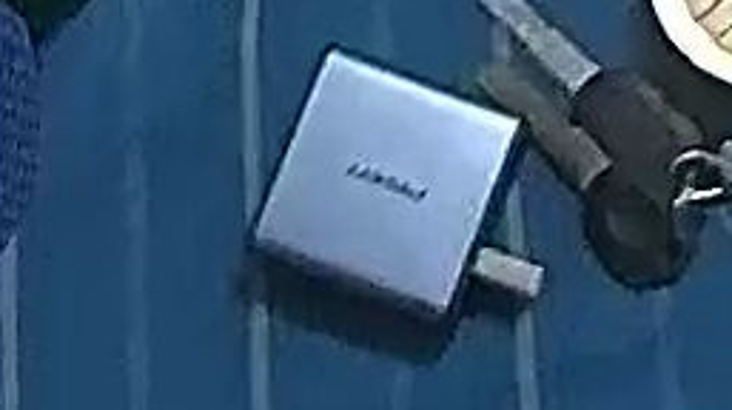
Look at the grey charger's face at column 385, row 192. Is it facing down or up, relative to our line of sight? Up.
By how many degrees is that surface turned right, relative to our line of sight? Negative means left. -5
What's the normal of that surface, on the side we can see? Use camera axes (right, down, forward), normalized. x=-0.09, y=-0.17, z=-0.98
